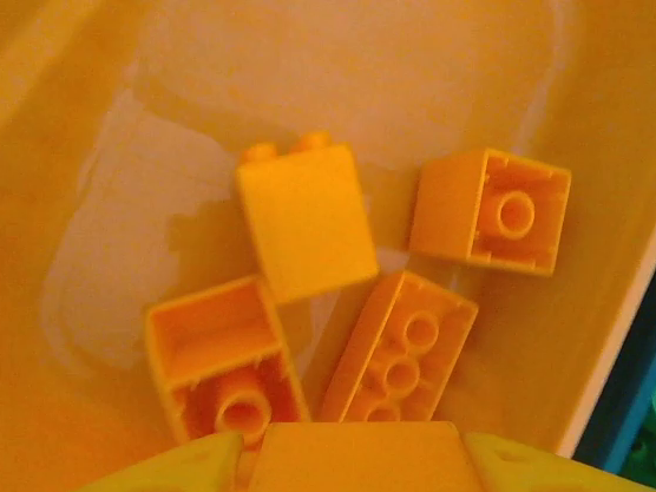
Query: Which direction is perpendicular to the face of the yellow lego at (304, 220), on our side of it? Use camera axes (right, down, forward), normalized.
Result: x=0.24, y=0.01, z=-0.97
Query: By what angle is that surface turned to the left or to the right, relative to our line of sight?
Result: right by 11°
